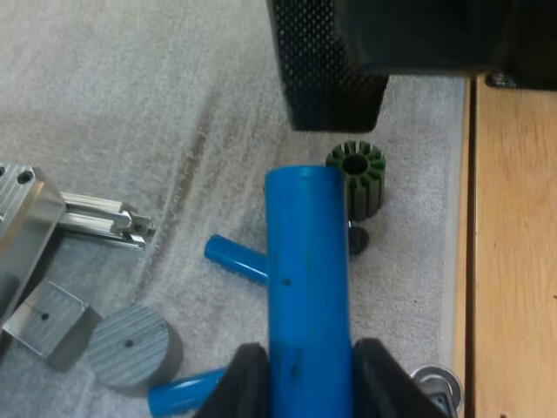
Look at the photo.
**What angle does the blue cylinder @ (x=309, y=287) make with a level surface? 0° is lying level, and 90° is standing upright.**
25°.

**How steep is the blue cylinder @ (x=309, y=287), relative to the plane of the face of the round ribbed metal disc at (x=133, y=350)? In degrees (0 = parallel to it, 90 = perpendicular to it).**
24°.

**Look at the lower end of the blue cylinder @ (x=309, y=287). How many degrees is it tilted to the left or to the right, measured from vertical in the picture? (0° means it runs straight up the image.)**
2° right.

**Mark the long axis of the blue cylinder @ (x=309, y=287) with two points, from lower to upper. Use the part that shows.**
(x=315, y=417) and (x=304, y=166)

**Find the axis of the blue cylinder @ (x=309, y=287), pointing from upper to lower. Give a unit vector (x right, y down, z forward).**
(0.04, 0.99, -0.12)

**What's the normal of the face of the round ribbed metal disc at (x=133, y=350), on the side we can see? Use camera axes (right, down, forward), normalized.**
(-0.12, -0.51, -0.85)

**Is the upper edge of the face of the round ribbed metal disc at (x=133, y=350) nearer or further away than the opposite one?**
Further away.

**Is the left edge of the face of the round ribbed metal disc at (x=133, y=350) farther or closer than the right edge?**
Farther.

